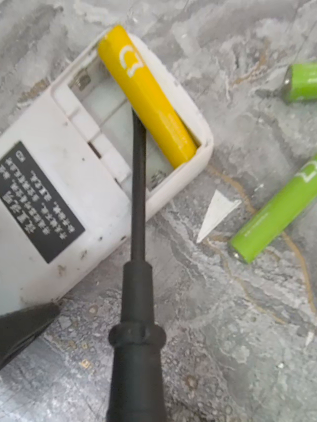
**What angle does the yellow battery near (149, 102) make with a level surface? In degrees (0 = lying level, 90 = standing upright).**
15 degrees

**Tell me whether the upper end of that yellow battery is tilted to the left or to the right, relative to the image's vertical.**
Left

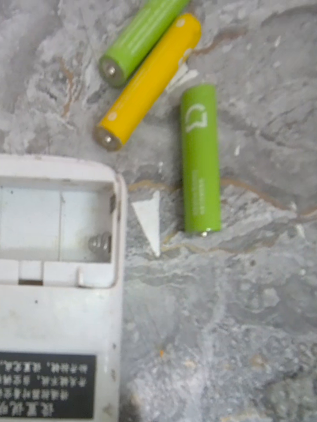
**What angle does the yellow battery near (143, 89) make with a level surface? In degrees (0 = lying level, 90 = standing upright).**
1 degree

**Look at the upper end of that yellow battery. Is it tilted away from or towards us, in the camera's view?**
Away

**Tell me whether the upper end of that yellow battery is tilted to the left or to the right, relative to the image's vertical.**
Right

